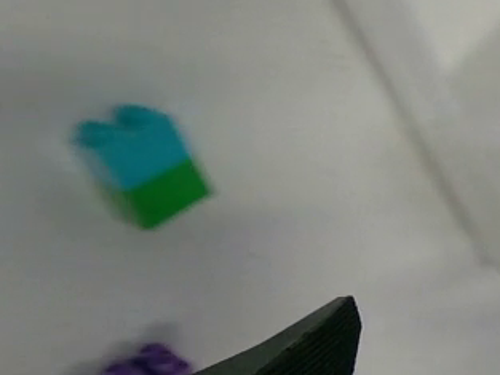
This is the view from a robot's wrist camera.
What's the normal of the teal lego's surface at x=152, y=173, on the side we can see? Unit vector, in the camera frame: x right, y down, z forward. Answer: [0.50, 0.08, -0.86]
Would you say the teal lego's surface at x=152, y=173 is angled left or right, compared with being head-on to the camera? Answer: right
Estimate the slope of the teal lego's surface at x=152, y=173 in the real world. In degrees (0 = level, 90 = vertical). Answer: 4°
